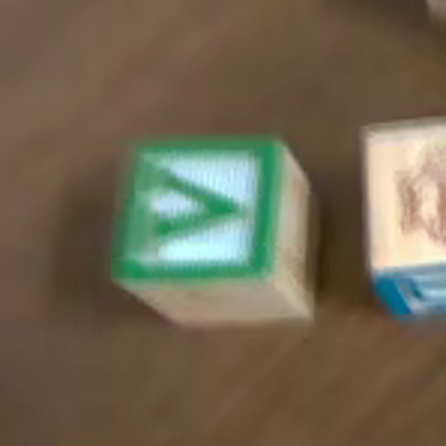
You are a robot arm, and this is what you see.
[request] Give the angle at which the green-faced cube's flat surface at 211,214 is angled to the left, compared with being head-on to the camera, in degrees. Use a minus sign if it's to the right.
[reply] 21
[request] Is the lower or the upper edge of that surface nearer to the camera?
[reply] lower
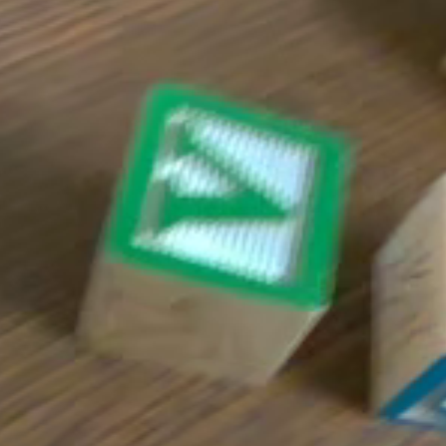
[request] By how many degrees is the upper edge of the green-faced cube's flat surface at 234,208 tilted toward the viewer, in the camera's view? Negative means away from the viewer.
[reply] -29
